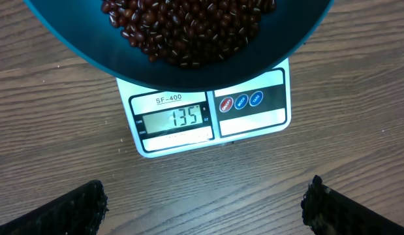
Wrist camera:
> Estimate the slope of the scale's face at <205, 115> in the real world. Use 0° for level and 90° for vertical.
7 deg
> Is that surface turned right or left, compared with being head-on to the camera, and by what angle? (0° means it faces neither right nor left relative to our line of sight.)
6 deg right
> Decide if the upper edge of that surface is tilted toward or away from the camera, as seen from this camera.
Toward
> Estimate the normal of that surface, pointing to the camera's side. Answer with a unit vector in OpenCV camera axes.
x=0.09, y=0.29, z=-0.95
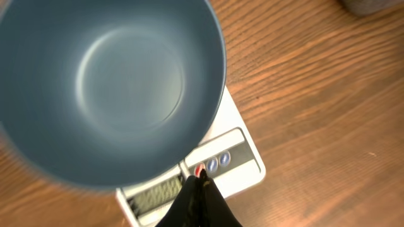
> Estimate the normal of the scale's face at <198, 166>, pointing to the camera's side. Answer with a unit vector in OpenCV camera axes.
x=-0.01, y=0.04, z=-1.00
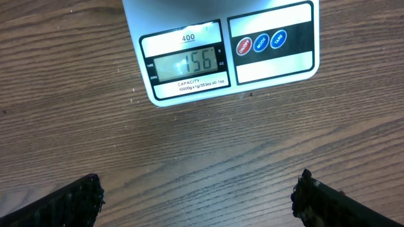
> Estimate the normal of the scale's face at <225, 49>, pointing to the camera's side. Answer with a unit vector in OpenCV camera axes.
x=0.00, y=0.31, z=-0.95
